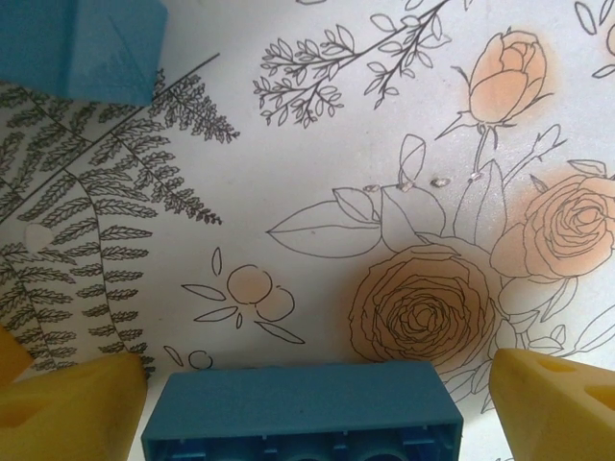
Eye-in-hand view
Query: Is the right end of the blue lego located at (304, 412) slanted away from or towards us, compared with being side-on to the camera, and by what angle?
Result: 1° away
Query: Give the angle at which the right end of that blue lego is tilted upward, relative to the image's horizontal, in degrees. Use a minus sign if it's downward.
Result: 1
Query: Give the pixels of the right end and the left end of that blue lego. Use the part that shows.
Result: (460, 408) and (145, 415)
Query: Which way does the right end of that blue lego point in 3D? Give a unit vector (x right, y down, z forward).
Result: x=1.00, y=0.00, z=0.03
